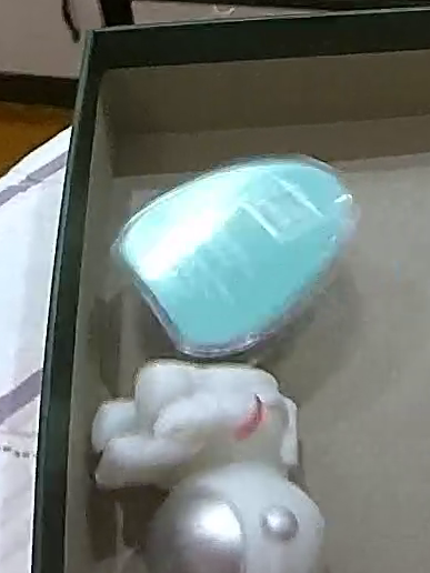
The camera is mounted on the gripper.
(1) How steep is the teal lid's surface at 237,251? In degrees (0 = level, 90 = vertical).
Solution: 7°.
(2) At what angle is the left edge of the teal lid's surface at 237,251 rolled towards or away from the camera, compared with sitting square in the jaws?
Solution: 1° away from the camera.
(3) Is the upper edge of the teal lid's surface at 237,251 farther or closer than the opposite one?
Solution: Farther.
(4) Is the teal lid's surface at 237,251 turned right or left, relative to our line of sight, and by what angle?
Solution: 2° right.
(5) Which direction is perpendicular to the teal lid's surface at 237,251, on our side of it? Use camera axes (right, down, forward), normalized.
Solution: [0.00, -0.35, -0.94]
